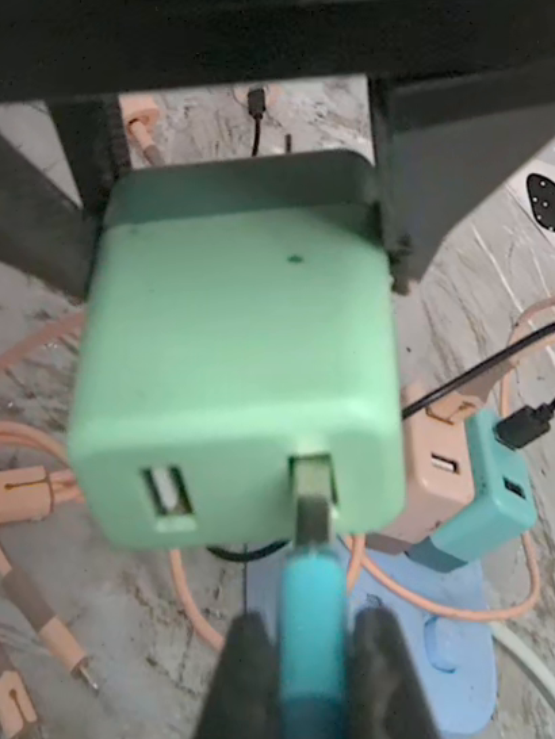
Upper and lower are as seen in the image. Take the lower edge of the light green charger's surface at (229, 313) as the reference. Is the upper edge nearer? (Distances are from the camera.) no
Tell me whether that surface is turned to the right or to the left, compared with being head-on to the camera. to the left
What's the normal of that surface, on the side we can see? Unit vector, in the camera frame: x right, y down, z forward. (-0.12, -0.61, -0.79)
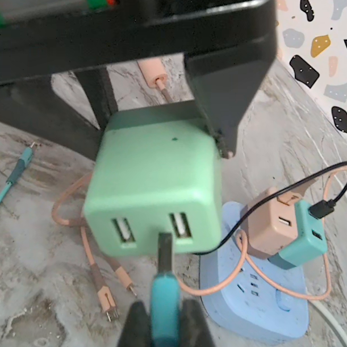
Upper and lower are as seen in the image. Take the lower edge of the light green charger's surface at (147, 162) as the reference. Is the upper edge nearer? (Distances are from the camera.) no
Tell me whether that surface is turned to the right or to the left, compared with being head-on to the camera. to the left
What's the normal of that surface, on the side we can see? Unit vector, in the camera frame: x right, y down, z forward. (-0.21, -0.70, -0.68)
